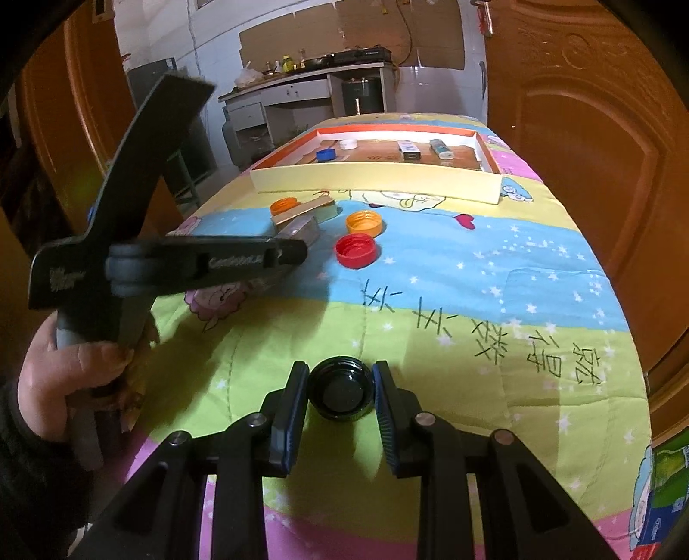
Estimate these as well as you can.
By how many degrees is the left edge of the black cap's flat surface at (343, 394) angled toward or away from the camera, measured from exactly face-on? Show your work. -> Normal (right, down, forward): [-0.04, -0.41, -0.91]
Result: away from the camera by 2°
